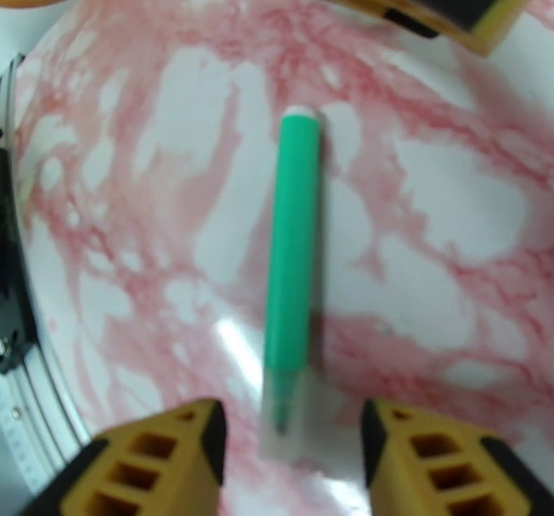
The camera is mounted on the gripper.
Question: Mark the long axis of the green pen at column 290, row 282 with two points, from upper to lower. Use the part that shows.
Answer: column 302, row 106 and column 280, row 455

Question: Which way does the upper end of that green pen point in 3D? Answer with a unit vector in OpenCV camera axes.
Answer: [0.07, -0.99, 0.09]

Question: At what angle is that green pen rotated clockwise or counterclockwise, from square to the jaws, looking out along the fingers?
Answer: 5 deg clockwise

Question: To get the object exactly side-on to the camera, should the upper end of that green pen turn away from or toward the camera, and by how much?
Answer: Turn it 2 deg toward the camera

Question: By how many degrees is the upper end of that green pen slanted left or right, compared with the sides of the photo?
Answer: 4 deg right

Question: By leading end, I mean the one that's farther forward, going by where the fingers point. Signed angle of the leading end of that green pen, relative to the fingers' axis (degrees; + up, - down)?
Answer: 55

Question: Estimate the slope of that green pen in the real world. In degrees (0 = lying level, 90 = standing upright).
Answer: 3 deg

